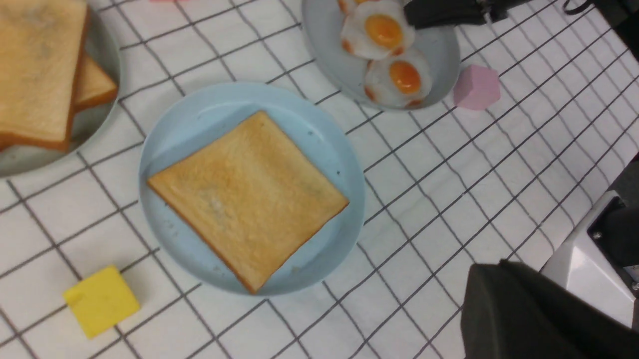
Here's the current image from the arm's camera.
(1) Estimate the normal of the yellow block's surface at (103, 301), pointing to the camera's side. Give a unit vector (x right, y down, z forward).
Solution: (0.35, -0.30, -0.89)
